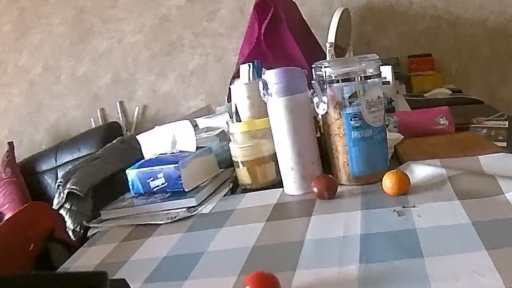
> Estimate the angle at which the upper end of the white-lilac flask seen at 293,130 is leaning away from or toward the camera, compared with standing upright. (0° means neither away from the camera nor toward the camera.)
Away by 2 degrees
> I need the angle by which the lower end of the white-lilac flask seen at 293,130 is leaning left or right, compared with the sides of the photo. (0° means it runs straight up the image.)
Right by 7 degrees
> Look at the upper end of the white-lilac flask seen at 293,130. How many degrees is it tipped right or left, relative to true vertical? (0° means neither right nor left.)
Right by 4 degrees
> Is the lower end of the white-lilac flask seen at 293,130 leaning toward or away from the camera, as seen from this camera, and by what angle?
Away by 9 degrees
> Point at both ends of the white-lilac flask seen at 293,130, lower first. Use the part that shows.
302,194 and 286,66
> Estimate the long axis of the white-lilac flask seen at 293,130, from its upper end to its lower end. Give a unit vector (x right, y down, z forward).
[0.16, 0.97, 0.16]
